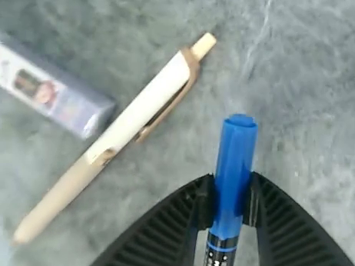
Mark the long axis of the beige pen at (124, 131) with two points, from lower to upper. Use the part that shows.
(15, 243) and (215, 38)
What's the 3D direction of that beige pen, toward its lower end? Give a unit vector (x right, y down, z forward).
[-0.66, 0.65, 0.38]
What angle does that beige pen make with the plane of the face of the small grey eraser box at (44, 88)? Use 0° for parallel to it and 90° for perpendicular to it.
1°
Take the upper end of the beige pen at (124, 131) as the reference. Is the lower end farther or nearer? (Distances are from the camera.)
farther
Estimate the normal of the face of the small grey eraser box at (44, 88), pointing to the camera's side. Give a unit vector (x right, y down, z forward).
[-0.29, 0.22, -0.93]
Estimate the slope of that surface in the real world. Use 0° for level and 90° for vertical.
1°
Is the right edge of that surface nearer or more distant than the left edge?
nearer
